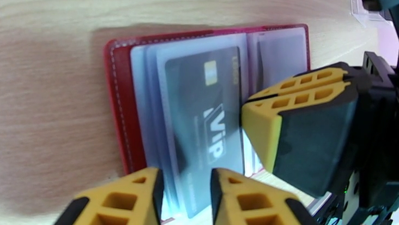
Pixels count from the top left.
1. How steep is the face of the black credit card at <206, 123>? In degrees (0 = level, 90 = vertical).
6 degrees.
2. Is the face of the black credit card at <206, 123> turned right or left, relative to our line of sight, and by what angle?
Right by 44 degrees.
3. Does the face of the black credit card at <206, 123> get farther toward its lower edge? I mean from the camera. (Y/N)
Y
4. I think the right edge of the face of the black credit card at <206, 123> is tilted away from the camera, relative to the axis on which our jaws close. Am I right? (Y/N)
Y
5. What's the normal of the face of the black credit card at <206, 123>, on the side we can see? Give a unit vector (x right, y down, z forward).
x=0.65, y=0.19, z=-0.73
